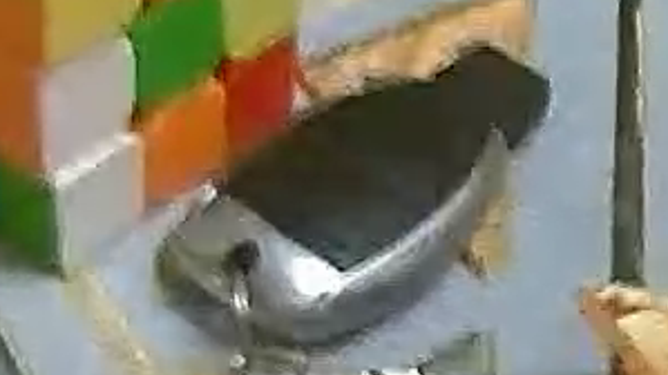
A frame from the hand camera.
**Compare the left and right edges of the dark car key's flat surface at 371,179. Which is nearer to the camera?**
The left edge.

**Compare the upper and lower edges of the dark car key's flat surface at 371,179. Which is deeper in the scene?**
The upper edge.

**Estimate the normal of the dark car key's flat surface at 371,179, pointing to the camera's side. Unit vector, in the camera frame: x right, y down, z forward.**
x=0.13, y=-0.75, z=-0.65

